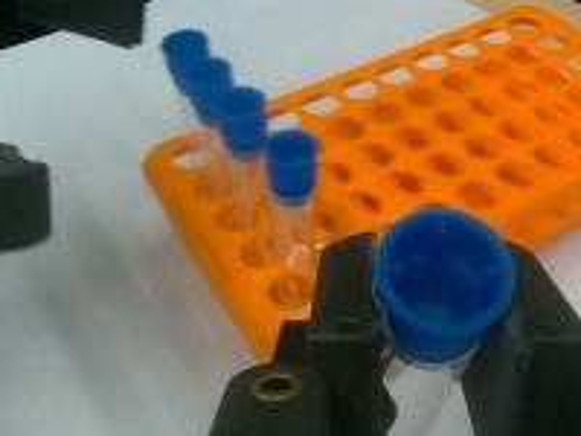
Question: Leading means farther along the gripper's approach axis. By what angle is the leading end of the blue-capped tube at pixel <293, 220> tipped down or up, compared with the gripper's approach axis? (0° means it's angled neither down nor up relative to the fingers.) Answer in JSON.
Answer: {"direction": "down", "degrees": 54}

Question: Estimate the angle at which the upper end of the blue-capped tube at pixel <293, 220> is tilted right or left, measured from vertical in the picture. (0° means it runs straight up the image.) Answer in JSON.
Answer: {"direction": "left", "degrees": 2}

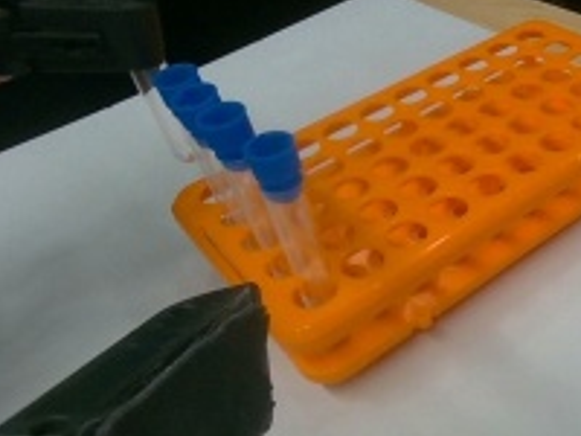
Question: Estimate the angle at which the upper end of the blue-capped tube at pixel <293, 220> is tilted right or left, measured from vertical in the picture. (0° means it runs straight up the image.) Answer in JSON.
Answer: {"direction": "left", "degrees": 19}

